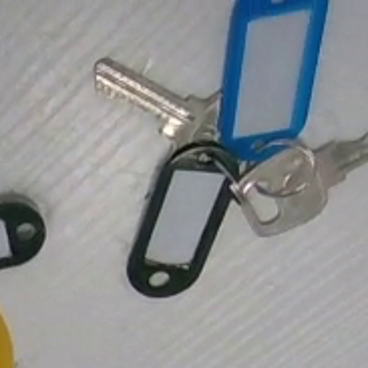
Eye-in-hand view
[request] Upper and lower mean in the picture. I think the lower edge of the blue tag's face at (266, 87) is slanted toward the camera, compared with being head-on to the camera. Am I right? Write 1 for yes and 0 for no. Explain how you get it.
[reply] Normal (right, down, forward): (0.20, 0.27, -0.94)
Result: 0
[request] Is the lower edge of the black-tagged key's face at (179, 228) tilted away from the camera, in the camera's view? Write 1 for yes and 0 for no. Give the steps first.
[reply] Normal (right, down, forward): (0.12, 0.34, -0.93)
Result: 1
